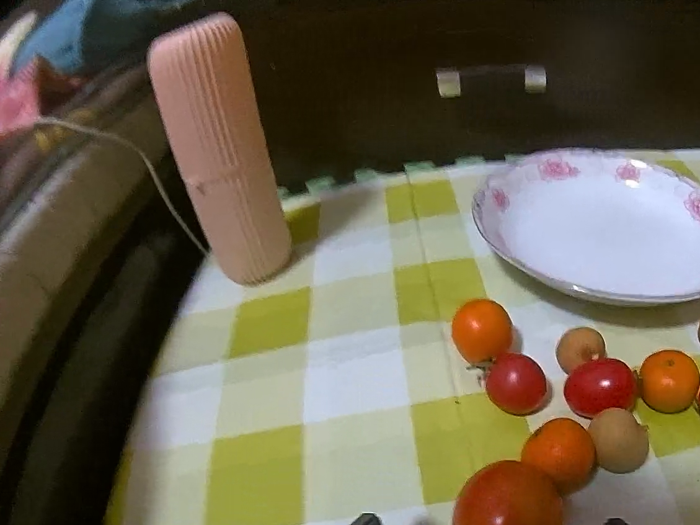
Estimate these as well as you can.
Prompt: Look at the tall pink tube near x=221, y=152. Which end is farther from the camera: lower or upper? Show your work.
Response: Ends: upper x=186, y=25; lower x=268, y=279
Axis, lower to upper (right, down, forward): (-0.22, -0.79, -0.57)
Result: lower

